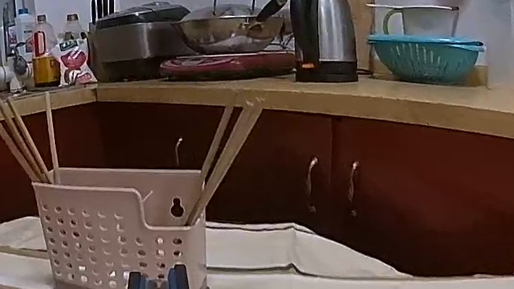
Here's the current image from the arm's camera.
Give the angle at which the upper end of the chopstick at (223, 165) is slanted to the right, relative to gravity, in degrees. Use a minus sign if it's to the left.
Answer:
28
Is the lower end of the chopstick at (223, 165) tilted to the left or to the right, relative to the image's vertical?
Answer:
left
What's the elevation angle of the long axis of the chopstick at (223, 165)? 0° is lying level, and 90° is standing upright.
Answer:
60 degrees
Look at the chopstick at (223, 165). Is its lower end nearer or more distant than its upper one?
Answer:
more distant
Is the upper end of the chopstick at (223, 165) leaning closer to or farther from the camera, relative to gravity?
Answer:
closer
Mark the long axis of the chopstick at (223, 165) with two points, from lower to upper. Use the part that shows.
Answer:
(188, 227) and (256, 102)
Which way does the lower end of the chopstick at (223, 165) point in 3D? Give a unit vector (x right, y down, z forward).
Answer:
[-0.46, 0.81, 0.35]
